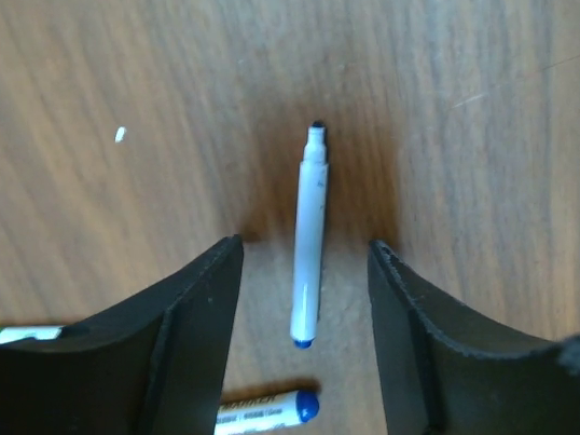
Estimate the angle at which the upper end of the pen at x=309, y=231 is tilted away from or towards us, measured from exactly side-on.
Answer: 23° towards
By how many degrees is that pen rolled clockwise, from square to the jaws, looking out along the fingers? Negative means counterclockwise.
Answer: 4
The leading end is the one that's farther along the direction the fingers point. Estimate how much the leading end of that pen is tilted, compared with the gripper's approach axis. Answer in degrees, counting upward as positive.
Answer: 56
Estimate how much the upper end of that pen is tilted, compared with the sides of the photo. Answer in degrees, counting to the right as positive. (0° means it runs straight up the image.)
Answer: 4
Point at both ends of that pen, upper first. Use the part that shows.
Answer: x=316, y=121 and x=302, y=348
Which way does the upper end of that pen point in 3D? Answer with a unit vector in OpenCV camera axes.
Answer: [0.05, -0.94, -0.34]
